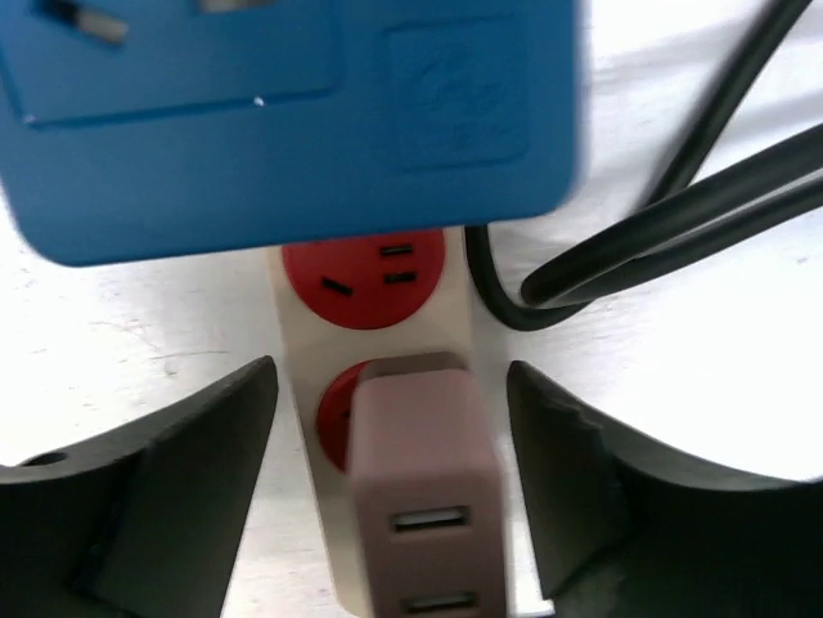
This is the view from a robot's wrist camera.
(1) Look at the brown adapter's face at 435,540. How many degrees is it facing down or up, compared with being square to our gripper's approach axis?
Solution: Up by 34°
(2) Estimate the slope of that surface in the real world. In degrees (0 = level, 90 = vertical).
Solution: 5°
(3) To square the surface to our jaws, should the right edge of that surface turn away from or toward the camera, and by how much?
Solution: Turn it toward the camera by 5°
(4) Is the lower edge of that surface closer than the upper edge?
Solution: Nope
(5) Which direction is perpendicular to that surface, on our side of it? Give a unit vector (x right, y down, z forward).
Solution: (0.08, 0.28, -0.96)
